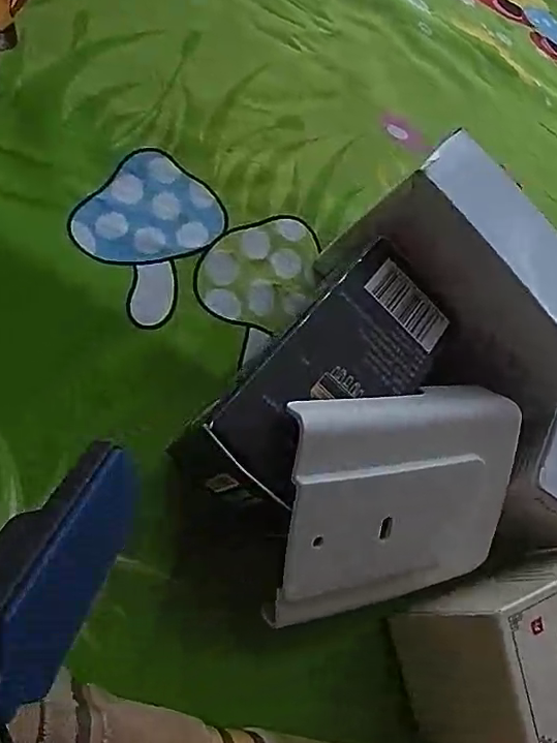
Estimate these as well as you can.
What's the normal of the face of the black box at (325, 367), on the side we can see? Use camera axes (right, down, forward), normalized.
x=0.39, y=-0.29, z=-0.87
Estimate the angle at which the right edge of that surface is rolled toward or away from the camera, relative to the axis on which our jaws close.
away by 29°
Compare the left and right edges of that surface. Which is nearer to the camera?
left
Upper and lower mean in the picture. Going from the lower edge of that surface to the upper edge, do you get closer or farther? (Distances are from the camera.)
farther
